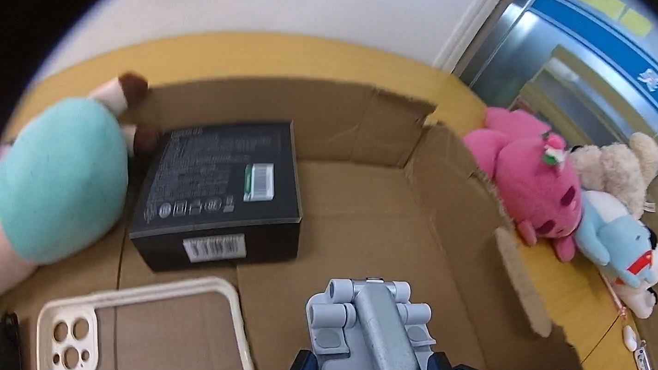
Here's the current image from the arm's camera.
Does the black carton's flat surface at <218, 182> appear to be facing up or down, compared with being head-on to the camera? Up.
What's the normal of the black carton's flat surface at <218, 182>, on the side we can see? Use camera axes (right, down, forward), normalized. (0.19, -0.69, -0.70)
